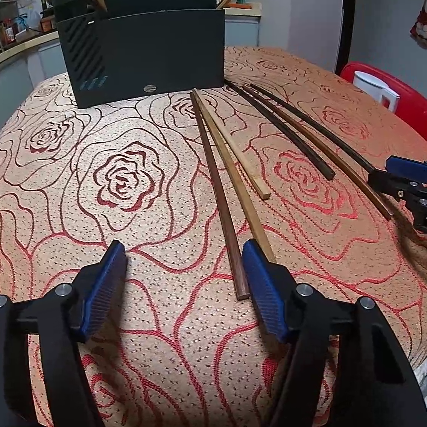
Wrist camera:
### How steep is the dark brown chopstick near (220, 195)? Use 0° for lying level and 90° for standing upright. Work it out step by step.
Ends: upper (190, 91); lower (244, 299)
Axis, lower to upper (right, down, forward): x=-0.16, y=-0.77, z=0.62
Up: x=0.05, y=-0.62, z=-0.78
Result: 1°

